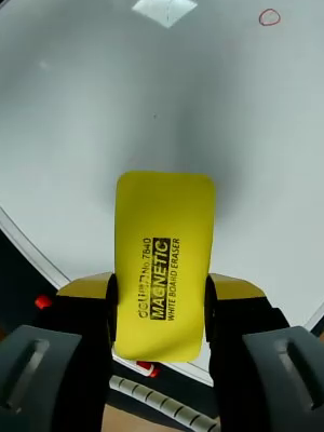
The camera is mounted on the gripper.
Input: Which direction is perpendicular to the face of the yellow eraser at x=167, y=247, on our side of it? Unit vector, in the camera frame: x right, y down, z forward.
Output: x=0.03, y=-0.03, z=-1.00
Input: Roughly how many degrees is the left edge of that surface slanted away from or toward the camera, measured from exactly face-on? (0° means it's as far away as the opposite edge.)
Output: Toward by 3°
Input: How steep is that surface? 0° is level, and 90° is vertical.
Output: 9°
